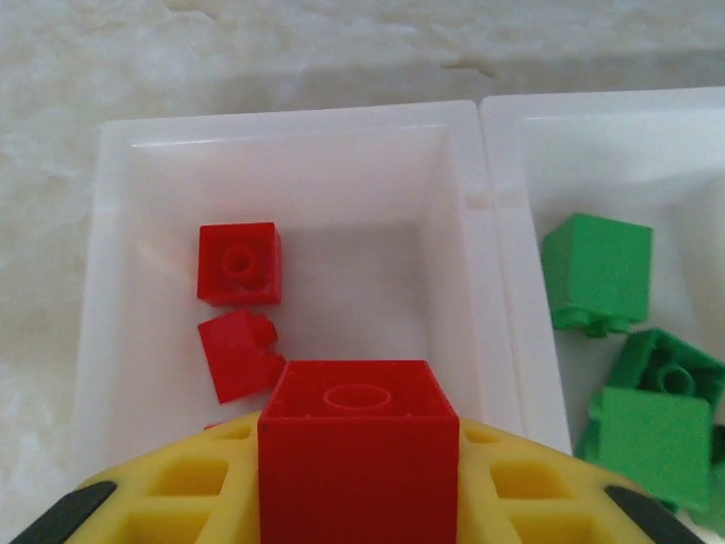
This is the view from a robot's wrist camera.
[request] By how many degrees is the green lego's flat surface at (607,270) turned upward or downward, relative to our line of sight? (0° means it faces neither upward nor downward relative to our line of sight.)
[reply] upward by 17 degrees
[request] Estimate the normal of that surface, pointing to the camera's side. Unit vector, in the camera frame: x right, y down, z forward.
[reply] [0.00, -0.25, -0.97]
